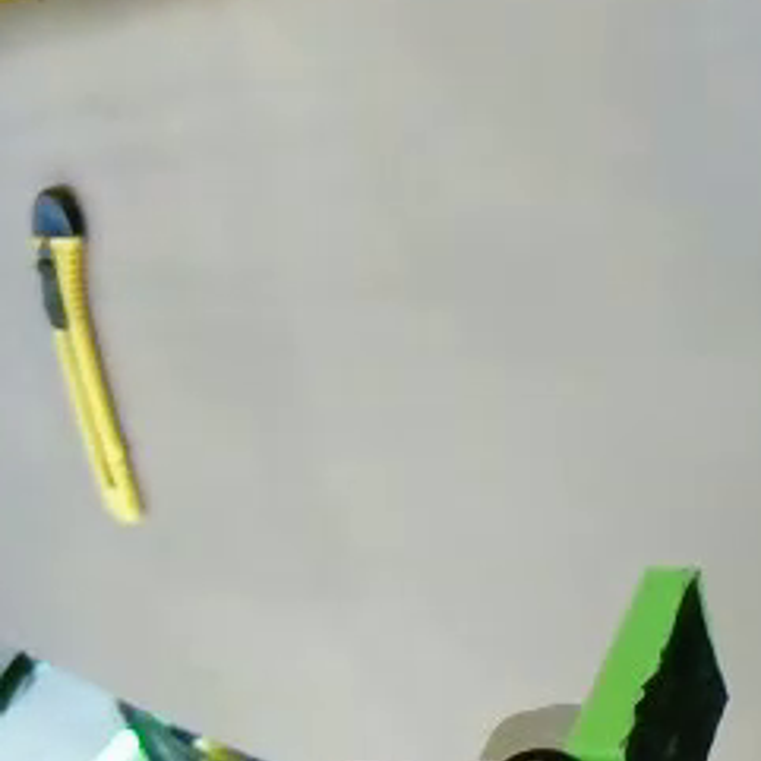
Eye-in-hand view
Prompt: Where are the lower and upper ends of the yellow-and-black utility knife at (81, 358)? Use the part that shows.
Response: (127, 525) and (47, 188)

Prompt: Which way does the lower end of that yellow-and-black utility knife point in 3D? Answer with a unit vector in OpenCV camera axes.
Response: (0.17, 0.91, 0.37)

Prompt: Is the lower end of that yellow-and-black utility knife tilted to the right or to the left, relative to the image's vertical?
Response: right

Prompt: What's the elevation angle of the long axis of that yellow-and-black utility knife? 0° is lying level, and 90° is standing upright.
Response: 1 deg

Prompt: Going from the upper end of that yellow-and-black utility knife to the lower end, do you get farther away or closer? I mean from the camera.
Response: farther away

